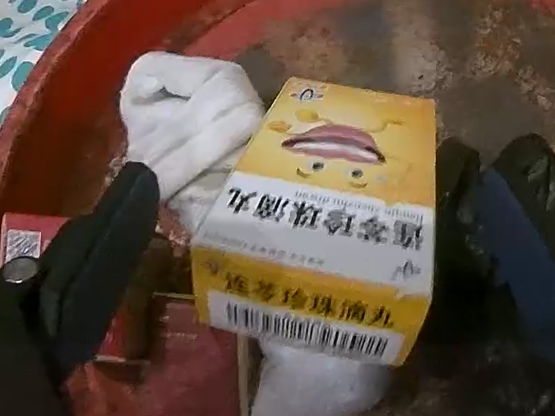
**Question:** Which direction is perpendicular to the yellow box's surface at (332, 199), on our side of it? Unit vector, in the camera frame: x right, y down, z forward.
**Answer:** x=0.05, y=-0.73, z=-0.68

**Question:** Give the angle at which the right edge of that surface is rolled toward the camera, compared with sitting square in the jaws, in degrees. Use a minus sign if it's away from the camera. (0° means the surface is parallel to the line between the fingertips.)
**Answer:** -5

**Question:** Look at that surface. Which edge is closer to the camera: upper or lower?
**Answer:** Lower

